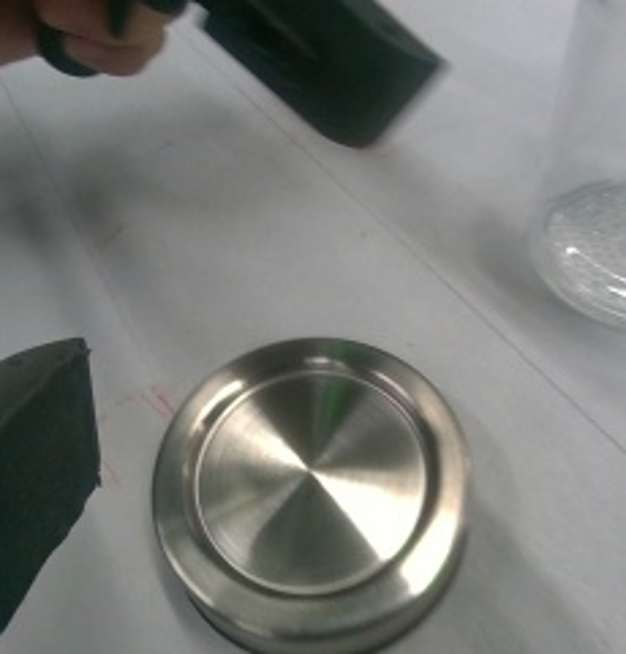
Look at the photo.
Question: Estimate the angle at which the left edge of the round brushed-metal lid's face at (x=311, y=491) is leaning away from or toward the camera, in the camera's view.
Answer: Away by 6°

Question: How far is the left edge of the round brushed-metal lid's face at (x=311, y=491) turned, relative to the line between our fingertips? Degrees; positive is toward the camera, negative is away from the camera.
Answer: -6

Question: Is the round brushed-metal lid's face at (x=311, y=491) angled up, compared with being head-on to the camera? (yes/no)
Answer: Yes

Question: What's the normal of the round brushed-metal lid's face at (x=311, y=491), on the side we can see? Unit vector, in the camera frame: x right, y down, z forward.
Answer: x=-0.10, y=-0.58, z=-0.81

